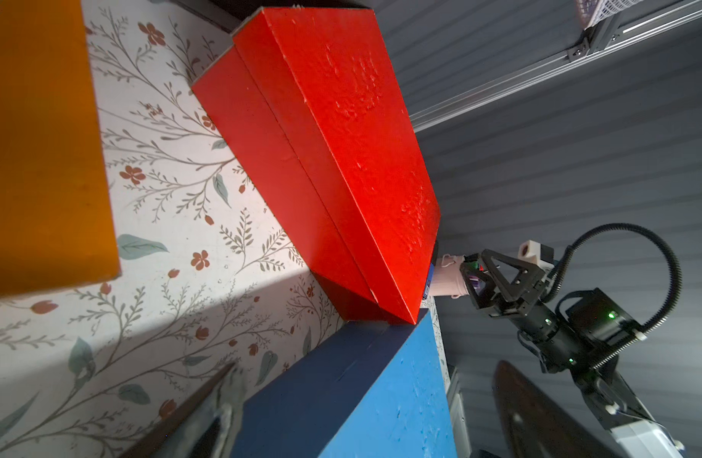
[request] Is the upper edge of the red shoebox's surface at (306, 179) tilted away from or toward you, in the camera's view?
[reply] toward me
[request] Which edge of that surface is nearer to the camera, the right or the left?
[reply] the right edge
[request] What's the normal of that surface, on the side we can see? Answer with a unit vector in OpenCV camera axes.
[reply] (-0.39, 0.59, -0.71)
